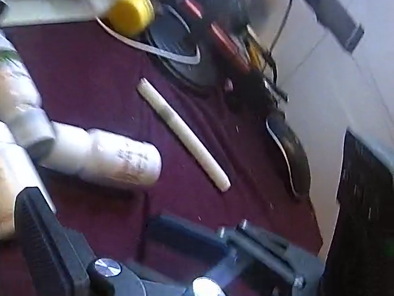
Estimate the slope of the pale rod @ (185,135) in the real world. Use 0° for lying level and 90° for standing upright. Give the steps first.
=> Ends: lower (227,190); upper (138,81)
Axis, upper to lower (right, down, forward): [0.65, 0.73, 0.21]
Up: [0.70, -0.47, -0.54]
Result: 0 degrees
